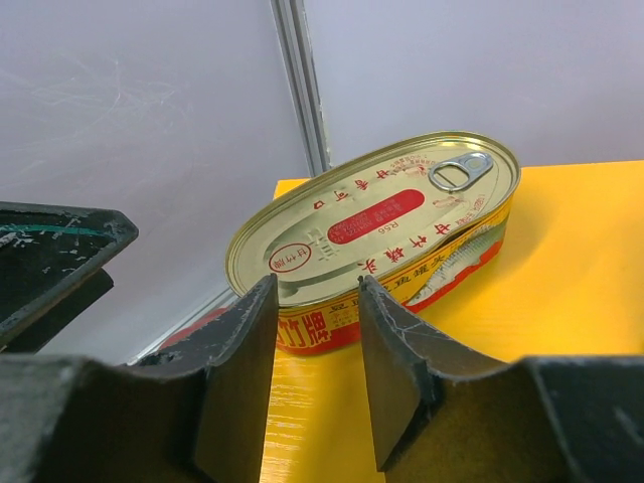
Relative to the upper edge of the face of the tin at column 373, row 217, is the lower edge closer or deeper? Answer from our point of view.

Closer.

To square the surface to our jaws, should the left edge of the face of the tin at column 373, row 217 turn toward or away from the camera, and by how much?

Turn it 10 degrees toward the camera.

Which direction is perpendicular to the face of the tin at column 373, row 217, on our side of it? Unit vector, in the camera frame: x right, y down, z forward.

x=-0.18, y=-0.66, z=-0.73

